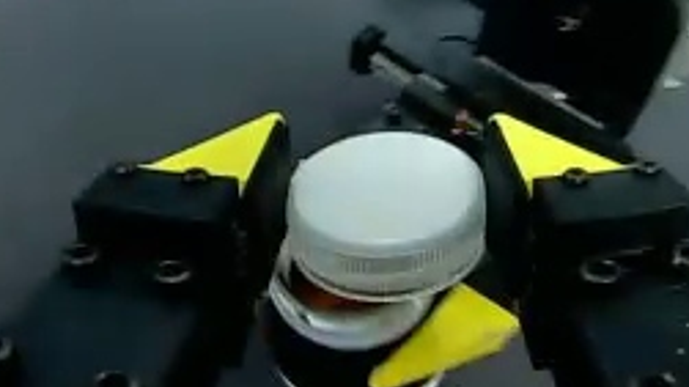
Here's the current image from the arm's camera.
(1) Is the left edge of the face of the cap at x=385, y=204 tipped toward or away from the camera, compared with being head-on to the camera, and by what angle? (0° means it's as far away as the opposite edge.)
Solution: 3 degrees toward.
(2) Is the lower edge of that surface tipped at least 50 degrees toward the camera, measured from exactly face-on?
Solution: No.
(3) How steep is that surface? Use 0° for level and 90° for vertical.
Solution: 9 degrees.
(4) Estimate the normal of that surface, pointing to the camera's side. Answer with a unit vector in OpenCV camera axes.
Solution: x=-0.01, y=-0.62, z=-0.79
